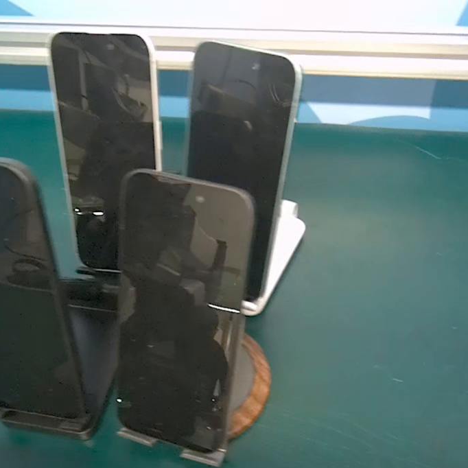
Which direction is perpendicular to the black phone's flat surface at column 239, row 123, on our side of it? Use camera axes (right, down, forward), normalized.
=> x=-0.40, y=0.22, z=-0.89
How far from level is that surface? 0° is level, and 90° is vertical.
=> 66 degrees
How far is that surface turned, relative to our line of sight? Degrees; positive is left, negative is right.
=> 23
